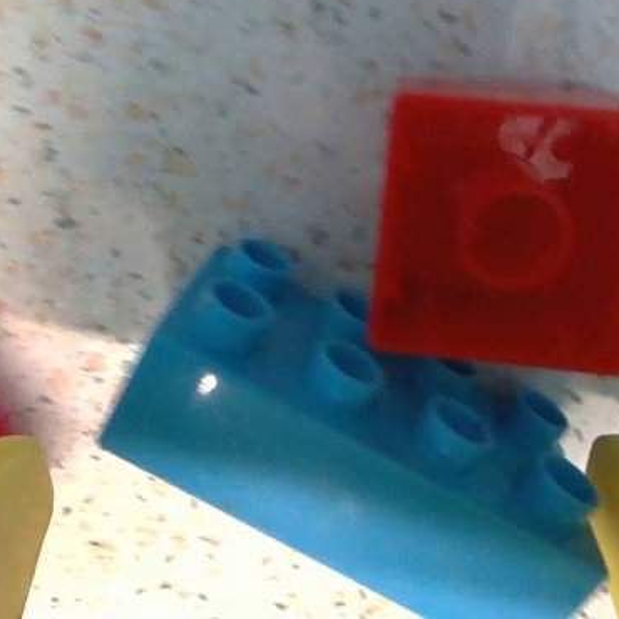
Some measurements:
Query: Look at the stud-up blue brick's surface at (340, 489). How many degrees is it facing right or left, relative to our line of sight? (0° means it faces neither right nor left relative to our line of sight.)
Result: Left by 6°
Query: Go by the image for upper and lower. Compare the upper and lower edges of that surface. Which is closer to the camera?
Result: Upper
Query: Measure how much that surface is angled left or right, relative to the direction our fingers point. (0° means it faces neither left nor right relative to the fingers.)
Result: Left by 7°
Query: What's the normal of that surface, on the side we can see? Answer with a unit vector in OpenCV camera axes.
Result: (-0.12, 0.40, -0.91)
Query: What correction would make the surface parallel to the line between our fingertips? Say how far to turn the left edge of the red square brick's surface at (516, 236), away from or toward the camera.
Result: Turn it toward the camera by 14°
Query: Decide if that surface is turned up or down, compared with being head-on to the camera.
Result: Down
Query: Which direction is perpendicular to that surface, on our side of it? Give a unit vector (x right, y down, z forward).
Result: (-0.24, 0.43, -0.87)
